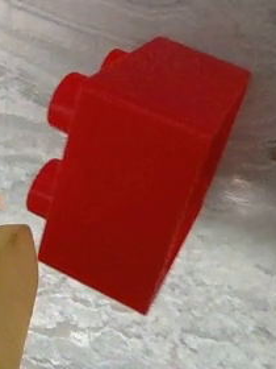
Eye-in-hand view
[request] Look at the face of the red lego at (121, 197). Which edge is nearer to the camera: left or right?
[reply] right
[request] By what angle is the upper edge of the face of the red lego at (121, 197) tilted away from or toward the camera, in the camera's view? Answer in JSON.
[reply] {"direction": "toward", "degrees": 31}
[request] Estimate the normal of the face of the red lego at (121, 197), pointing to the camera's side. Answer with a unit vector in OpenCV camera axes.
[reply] x=-0.36, y=0.45, z=-0.81
